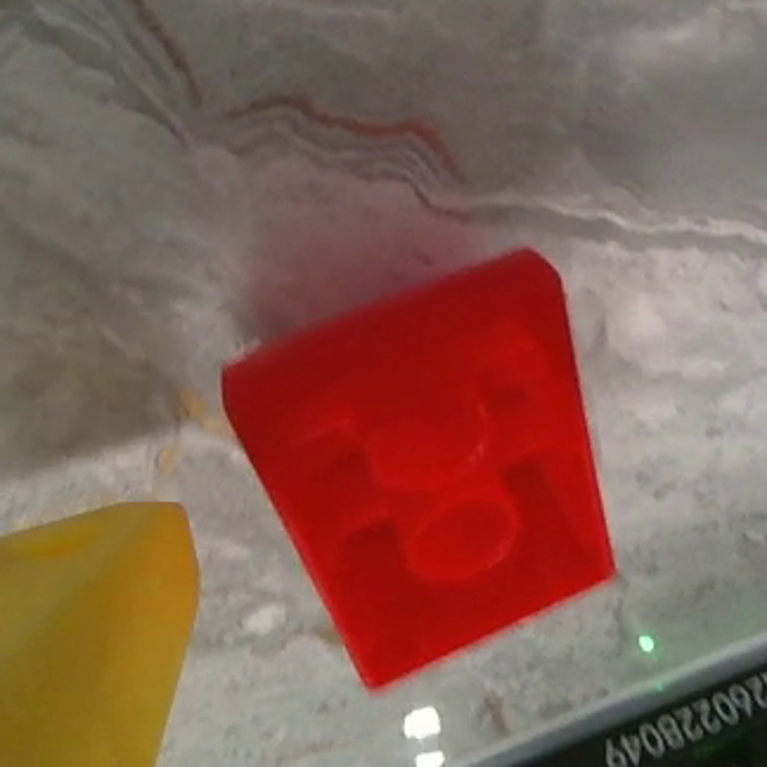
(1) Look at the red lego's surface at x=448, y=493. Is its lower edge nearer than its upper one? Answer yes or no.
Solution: no
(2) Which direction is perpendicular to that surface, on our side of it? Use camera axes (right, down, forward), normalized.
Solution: (0.23, 0.63, -0.74)
